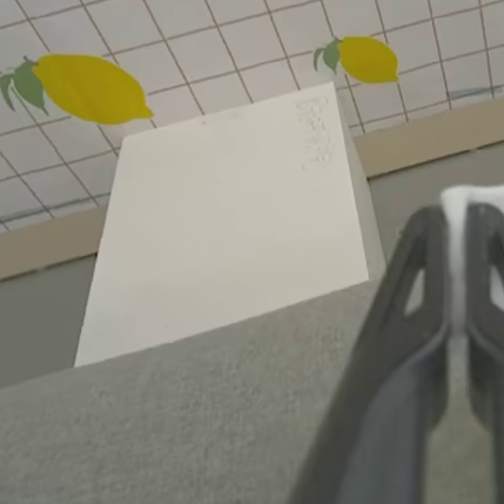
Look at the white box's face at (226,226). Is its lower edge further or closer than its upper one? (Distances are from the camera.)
Closer.
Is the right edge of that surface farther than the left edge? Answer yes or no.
No.
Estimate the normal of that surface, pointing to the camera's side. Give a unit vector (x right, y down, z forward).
[-0.35, -0.63, -0.69]
